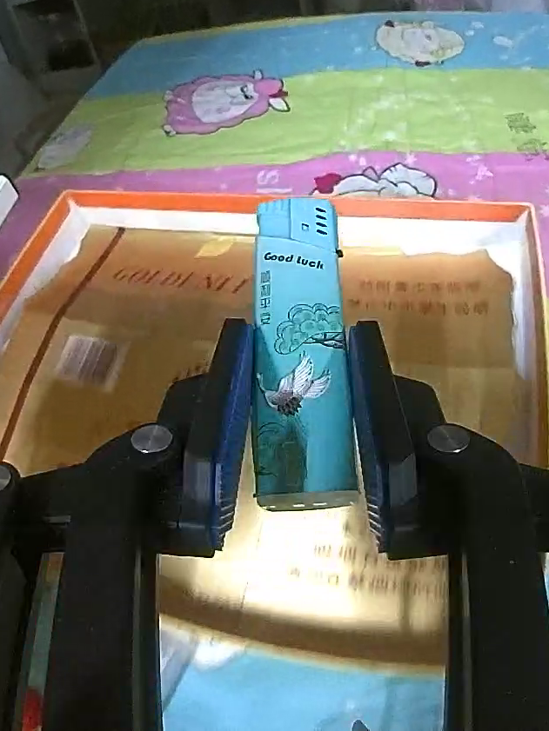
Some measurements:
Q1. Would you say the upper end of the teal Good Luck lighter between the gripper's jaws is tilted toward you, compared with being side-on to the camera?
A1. no

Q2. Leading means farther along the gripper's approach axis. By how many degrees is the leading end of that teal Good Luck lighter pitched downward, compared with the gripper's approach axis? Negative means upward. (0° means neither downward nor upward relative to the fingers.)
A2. -36

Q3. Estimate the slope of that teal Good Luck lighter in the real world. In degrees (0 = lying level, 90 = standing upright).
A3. 10°

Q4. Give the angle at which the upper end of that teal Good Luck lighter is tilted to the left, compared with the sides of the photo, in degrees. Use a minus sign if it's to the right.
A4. 3

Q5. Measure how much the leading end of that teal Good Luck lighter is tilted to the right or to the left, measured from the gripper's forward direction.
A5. to the left by 4°

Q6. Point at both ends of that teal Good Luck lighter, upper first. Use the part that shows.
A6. (291, 198) and (307, 509)

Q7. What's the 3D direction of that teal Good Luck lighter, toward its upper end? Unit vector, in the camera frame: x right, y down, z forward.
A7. (-0.02, -0.93, 0.37)

